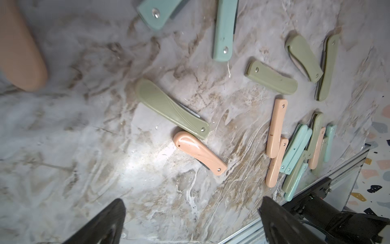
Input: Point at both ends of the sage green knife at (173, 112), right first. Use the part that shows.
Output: (207, 135) and (135, 85)
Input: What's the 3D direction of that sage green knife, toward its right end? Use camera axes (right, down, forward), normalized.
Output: (0.71, 0.48, 0.52)
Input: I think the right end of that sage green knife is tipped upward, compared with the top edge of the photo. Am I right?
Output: No
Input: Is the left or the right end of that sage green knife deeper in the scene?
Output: Right
